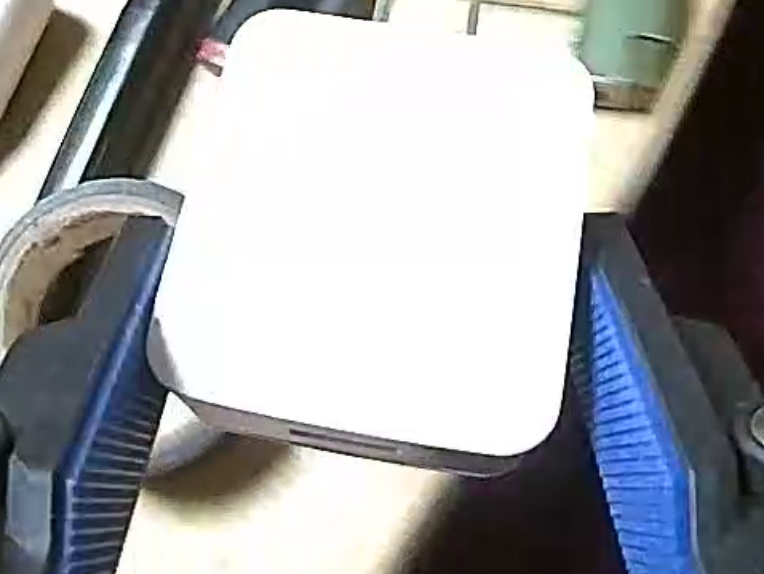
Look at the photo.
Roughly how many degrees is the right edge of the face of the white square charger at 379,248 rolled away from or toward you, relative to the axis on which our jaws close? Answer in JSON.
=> {"direction": "toward", "degrees": 3}
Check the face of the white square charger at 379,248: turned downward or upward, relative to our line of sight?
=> up
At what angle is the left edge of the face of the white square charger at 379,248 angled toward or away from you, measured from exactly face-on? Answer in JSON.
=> {"direction": "away", "degrees": 2}
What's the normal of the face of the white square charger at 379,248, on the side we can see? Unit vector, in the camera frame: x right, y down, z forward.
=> x=-0.03, y=-0.24, z=-0.97
